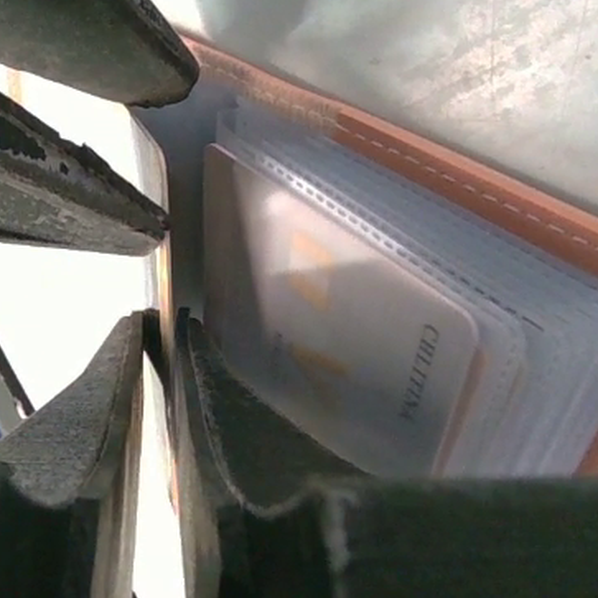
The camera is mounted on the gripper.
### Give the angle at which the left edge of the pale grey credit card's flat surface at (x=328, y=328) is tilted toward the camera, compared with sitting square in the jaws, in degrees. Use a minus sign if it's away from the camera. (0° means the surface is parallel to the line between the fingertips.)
-56

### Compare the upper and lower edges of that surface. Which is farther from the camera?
Lower

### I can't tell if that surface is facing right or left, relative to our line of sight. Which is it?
Left

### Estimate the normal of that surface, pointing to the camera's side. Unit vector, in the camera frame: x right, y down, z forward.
[-0.73, 0.37, -0.57]

